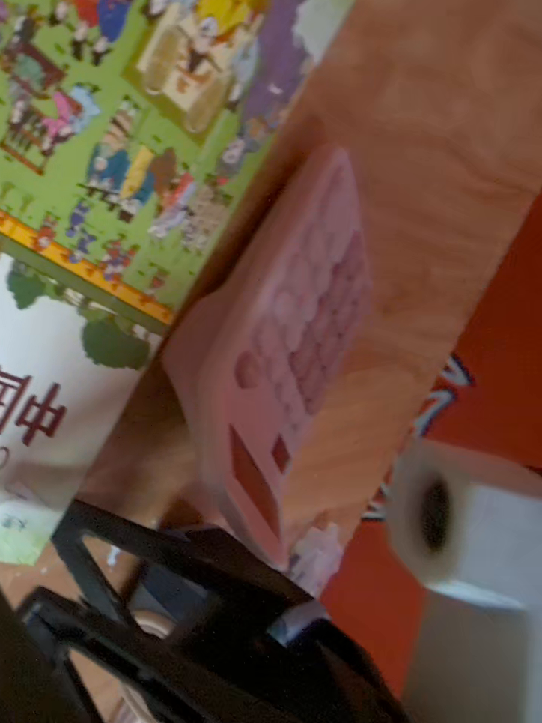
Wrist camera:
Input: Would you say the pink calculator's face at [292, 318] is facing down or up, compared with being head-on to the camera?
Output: Down.
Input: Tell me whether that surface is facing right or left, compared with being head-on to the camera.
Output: Right.
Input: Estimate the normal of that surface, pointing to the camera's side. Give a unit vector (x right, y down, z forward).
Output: [0.91, 0.29, -0.29]
